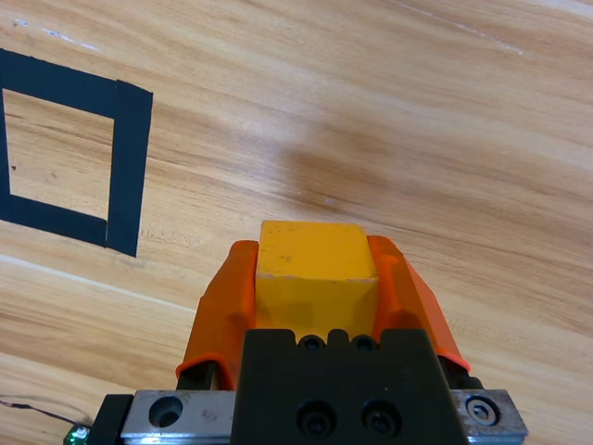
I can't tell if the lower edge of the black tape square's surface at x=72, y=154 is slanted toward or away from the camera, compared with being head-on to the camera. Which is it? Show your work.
Normal (right, down, forward): (-0.09, 0.39, -0.92)
Result: away from the camera
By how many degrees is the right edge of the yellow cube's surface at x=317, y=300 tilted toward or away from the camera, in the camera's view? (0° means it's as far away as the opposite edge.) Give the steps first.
Normal (right, down, forward): (0.01, 0.39, -0.92)
Result: 4° away from the camera
